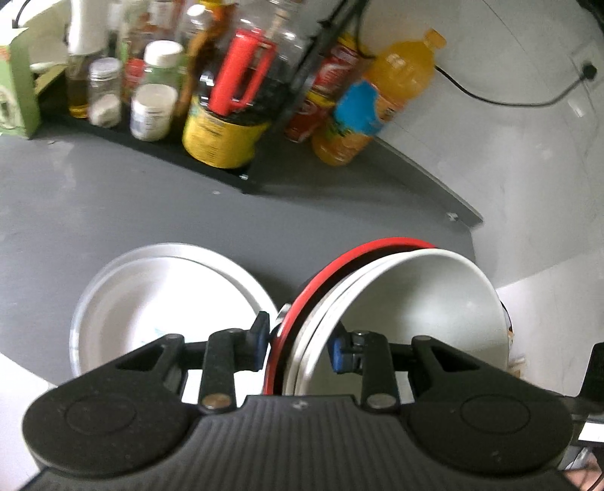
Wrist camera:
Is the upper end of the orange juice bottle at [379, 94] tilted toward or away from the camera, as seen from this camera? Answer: Toward
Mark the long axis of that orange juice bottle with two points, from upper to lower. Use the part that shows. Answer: [438, 33] and [321, 159]
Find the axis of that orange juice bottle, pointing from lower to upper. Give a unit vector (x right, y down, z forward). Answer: x=0.50, y=-0.46, z=-0.73
